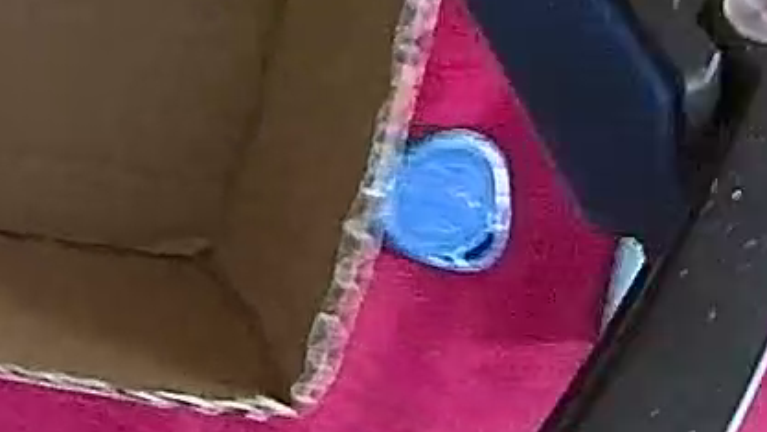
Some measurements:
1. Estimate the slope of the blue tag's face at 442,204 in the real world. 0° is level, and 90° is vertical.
1 degree.
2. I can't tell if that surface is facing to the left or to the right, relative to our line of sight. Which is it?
To the right.
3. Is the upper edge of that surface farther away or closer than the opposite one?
Closer.
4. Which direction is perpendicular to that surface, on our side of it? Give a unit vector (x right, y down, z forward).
(0.32, 0.29, -0.90)
